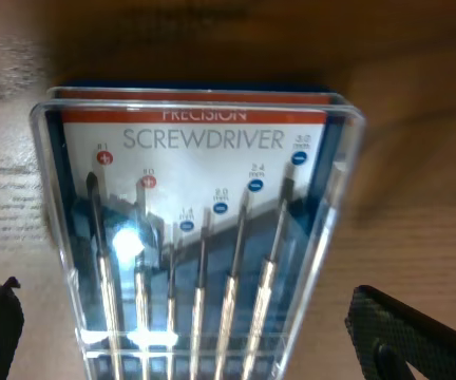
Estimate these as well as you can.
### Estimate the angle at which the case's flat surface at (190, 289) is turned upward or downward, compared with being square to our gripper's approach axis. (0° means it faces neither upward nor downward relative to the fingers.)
4° down

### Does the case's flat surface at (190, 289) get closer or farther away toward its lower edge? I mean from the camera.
farther away

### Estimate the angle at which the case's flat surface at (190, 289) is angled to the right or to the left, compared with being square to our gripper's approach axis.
2° right

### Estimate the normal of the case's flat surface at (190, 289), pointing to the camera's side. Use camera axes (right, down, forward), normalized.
(0.14, 0.47, -0.87)

